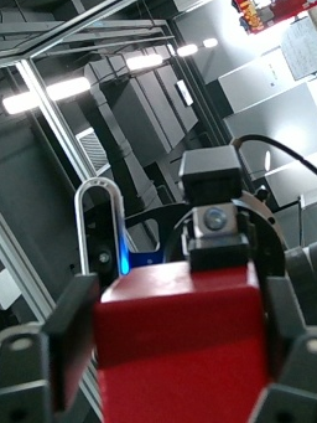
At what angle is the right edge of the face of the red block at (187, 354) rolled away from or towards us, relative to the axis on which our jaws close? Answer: Towards by 2 degrees
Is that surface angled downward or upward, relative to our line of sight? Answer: Down
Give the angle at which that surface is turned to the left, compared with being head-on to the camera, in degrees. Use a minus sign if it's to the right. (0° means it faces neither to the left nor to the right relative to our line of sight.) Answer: 5
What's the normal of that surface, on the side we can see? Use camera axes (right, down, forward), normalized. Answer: [-0.14, 0.12, -0.98]
